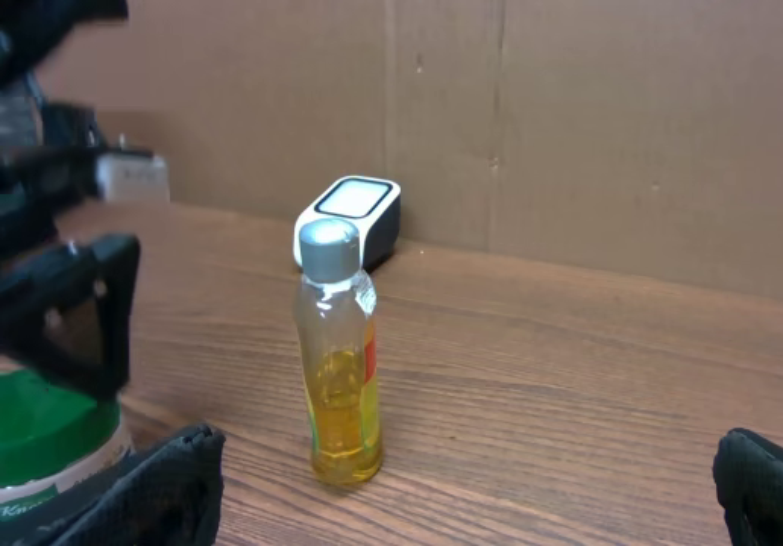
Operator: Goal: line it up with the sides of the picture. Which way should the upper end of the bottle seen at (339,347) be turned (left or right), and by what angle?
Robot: Turn it right by 4°
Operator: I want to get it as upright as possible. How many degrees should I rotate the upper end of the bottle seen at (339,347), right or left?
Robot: 0°
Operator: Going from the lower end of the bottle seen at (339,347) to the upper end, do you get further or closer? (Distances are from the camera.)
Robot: Closer
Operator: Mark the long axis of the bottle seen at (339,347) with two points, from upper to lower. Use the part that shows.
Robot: (330,219) and (349,483)
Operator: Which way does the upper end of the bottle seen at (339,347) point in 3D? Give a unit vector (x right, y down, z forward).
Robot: [-0.03, -0.94, -0.33]
